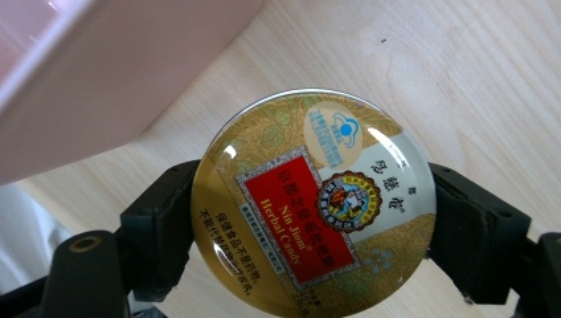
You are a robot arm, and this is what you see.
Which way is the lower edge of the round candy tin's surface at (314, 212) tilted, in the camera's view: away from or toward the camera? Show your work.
Normal (right, down, forward): [-0.04, 0.19, -0.98]
Result: Away.

